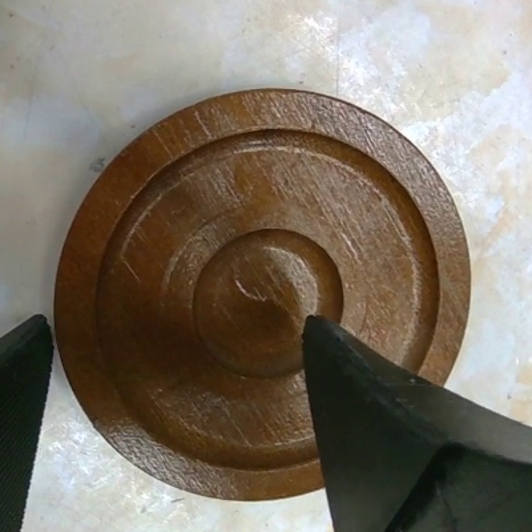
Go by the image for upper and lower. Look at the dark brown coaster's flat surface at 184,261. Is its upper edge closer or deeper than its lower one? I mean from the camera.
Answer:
Closer.
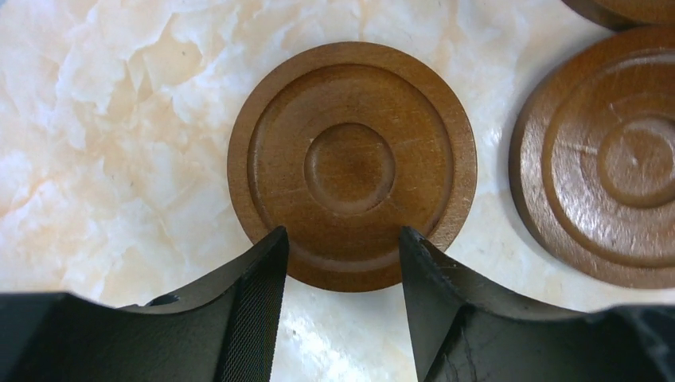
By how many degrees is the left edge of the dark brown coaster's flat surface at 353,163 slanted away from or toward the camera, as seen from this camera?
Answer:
Away from the camera by 3 degrees.
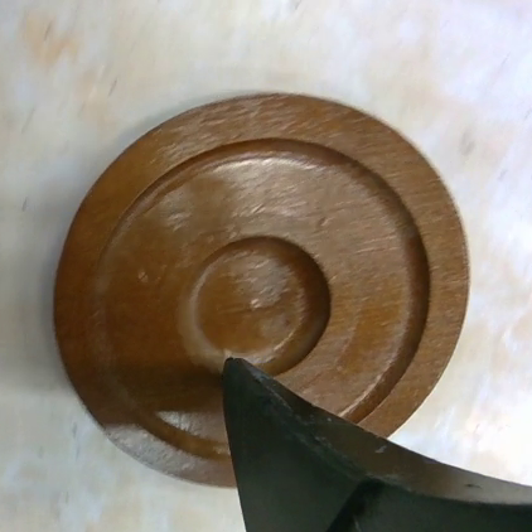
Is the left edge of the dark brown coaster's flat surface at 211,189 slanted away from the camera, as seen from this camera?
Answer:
No.
